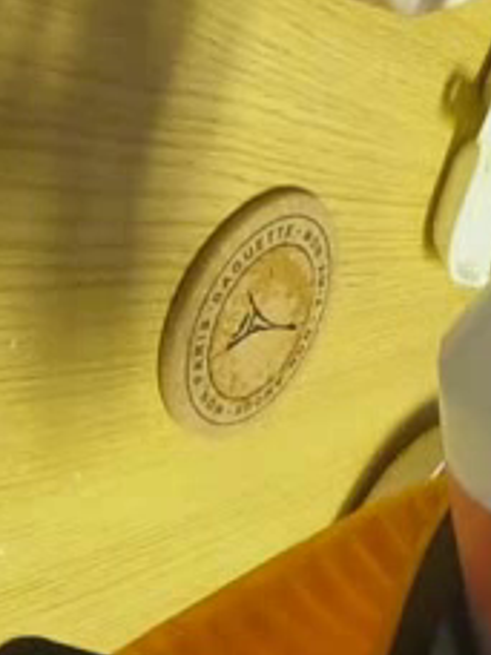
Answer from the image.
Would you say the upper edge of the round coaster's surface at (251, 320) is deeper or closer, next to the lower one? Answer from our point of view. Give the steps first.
Normal (right, down, forward): x=0.78, y=0.31, z=-0.54
Result: closer
